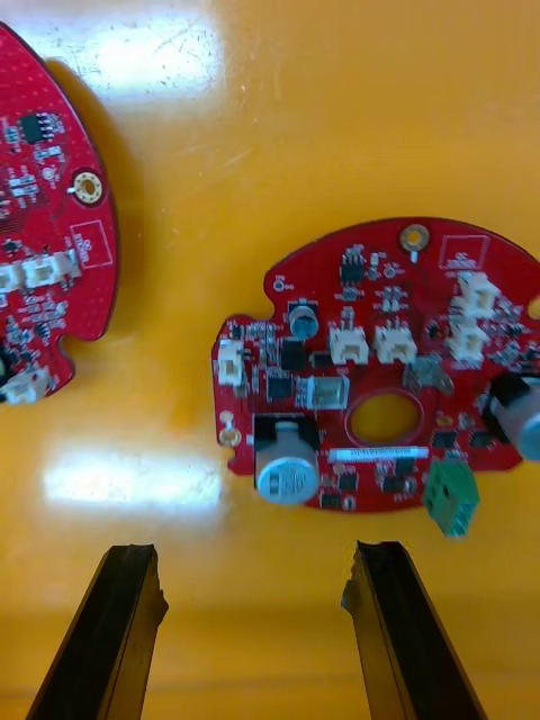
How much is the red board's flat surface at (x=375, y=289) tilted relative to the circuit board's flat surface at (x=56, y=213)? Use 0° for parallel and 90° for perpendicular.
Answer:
11 degrees
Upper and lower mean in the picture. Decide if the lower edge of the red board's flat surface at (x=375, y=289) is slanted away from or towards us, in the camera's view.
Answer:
away
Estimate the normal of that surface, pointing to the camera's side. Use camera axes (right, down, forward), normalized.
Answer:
[0.04, 0.52, -0.86]
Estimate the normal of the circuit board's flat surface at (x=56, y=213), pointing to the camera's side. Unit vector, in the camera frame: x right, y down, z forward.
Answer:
[-0.05, 0.37, -0.93]
